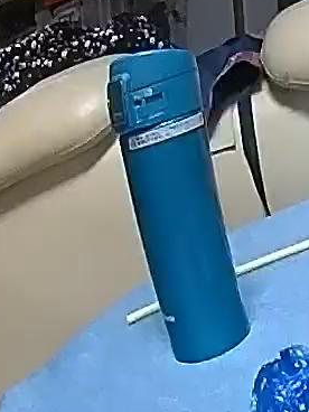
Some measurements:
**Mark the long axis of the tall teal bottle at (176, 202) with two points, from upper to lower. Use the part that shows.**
(153, 45) and (215, 356)

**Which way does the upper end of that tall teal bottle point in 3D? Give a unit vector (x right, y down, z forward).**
(-0.27, -0.94, -0.22)

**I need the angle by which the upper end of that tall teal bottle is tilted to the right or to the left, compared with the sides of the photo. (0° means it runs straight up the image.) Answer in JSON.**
{"direction": "left", "degrees": 11}

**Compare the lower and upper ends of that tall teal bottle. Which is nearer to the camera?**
upper

